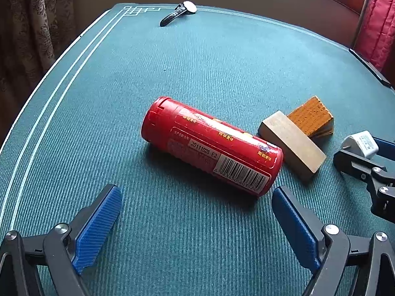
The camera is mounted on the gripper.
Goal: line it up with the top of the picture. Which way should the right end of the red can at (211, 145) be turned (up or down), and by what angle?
turn it 26 degrees up
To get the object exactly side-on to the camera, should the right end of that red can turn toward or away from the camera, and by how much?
turn it 7 degrees away from the camera
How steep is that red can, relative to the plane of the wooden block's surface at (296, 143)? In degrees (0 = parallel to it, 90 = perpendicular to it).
0 degrees
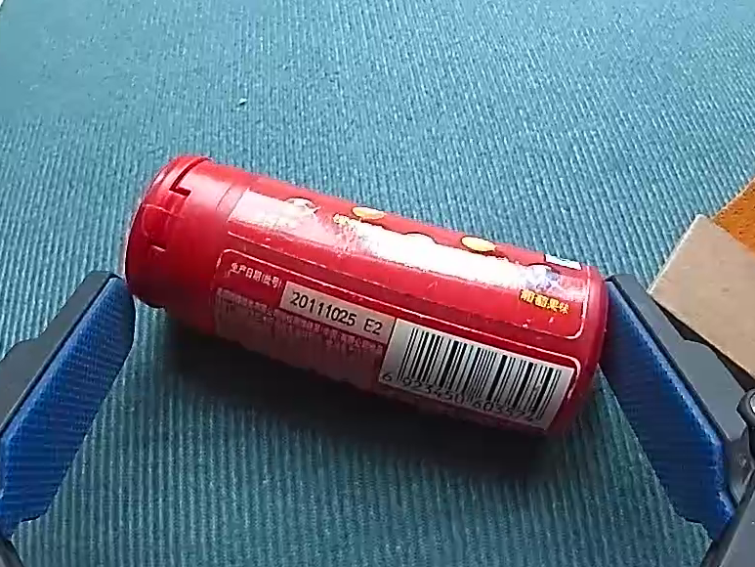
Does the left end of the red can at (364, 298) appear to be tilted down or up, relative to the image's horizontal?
up
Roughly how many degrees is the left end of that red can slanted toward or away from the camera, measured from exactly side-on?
8 degrees away
